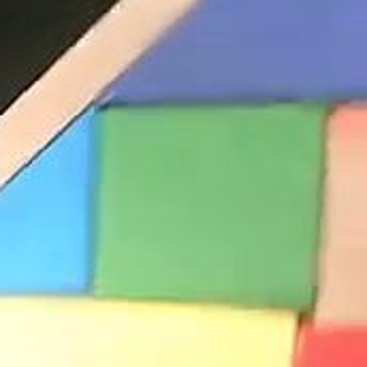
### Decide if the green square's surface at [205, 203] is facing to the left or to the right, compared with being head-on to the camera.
right

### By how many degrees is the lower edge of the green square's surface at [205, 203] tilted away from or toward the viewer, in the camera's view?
4° toward

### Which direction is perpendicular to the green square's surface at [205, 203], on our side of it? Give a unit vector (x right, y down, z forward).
(0.19, -0.09, -0.98)

